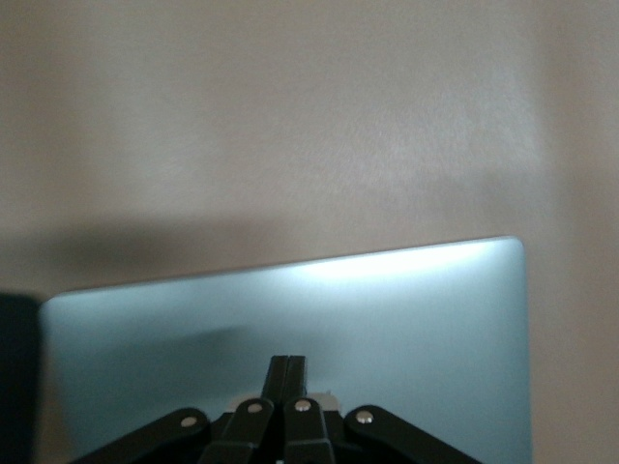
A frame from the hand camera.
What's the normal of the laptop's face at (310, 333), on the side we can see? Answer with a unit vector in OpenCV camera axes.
[0.12, 0.08, -0.99]
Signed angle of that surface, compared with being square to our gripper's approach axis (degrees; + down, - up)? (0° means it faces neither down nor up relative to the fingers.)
0
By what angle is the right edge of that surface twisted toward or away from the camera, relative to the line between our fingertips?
8° away from the camera
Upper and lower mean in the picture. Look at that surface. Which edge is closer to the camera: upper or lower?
the upper edge
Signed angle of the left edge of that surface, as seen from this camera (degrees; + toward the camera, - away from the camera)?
8
